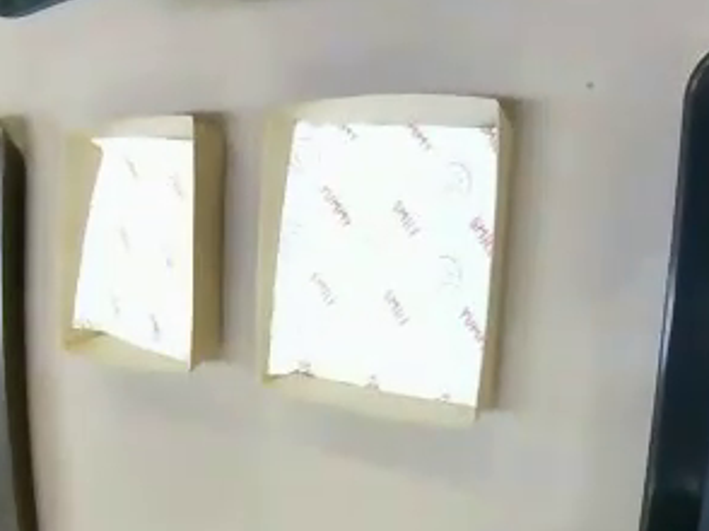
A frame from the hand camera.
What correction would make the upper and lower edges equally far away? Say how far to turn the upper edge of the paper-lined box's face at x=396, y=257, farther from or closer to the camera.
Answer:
turn it 1 degree farther from the camera
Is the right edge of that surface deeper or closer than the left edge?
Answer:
closer
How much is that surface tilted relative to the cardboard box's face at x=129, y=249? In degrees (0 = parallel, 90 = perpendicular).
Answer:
1 degree
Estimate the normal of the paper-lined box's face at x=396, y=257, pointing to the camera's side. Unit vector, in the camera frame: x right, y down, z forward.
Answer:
[-0.61, 0.02, -0.79]
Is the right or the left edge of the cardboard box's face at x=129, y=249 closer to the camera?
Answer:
right
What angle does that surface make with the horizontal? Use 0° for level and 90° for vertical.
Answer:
0 degrees
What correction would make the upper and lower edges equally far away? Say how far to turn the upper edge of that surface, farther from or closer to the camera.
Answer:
turn it 2 degrees farther from the camera
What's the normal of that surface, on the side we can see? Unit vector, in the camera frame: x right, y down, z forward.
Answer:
[-0.61, 0.01, -0.79]
